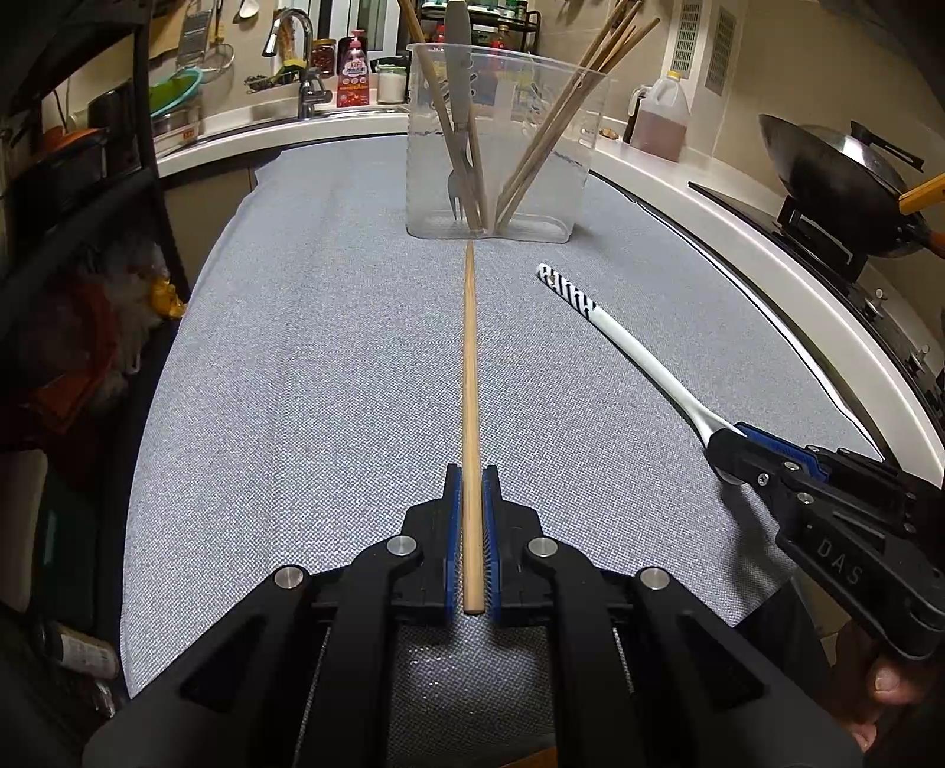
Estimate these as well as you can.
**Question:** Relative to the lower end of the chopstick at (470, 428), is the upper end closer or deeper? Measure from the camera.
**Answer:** Deeper.

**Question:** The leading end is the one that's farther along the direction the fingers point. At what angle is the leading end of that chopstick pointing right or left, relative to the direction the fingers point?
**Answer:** 1° left.

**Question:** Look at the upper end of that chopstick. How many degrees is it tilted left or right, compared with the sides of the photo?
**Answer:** 1° left.

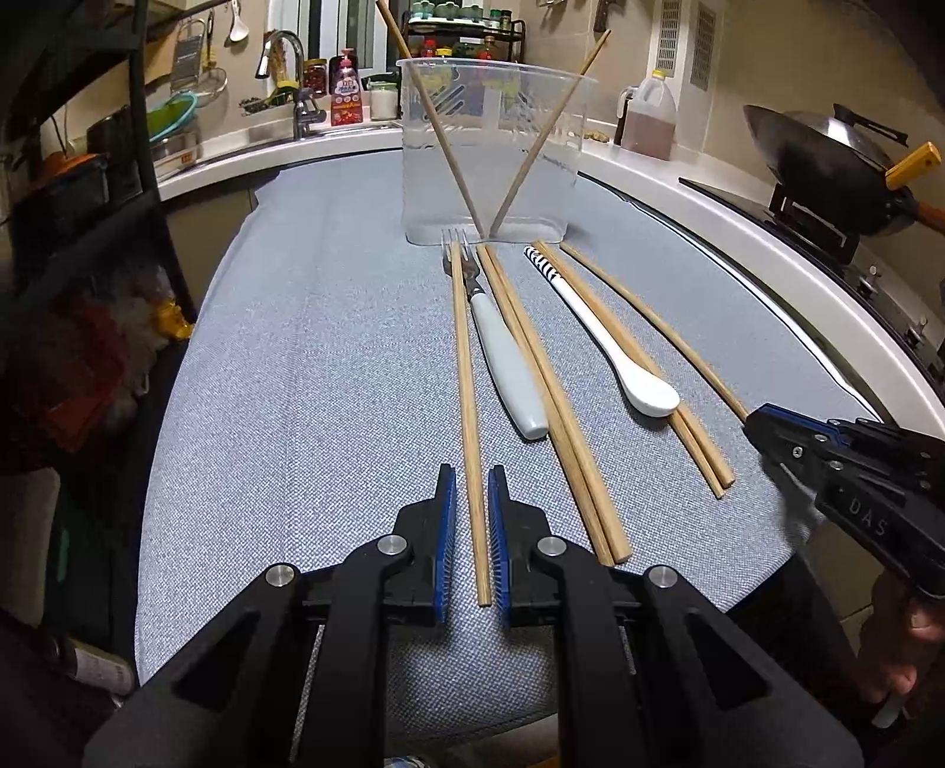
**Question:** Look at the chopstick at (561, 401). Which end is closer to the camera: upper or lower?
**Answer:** Lower.

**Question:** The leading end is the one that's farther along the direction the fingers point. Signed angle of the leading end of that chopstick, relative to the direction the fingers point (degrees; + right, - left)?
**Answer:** -11

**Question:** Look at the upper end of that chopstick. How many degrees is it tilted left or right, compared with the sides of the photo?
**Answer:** 24° left.

